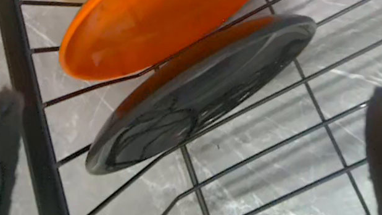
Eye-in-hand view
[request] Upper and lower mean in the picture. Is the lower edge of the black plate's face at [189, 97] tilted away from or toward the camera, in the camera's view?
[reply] Away
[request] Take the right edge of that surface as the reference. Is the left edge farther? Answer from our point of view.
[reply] No
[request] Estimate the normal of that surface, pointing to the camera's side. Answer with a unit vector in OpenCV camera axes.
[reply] [0.45, 0.87, -0.20]
